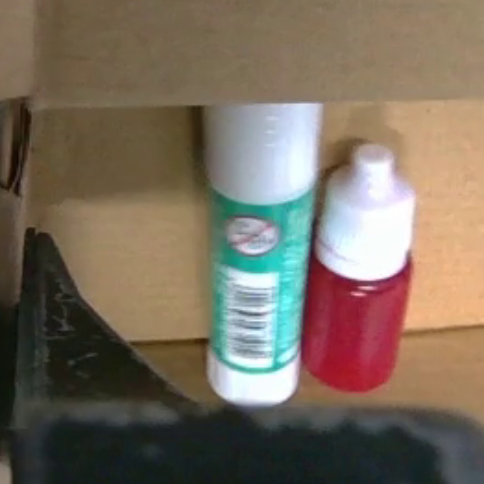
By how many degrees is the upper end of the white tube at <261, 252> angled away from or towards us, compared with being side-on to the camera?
Towards by 42 degrees.
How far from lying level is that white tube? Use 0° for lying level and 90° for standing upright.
3 degrees.
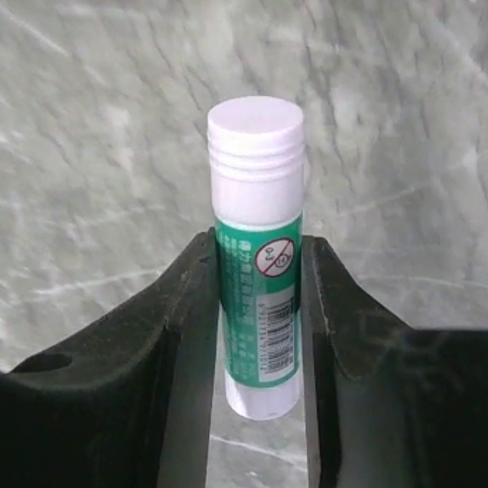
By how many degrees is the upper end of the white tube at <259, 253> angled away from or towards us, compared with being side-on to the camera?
Towards by 39 degrees.
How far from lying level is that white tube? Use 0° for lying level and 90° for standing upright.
14 degrees.
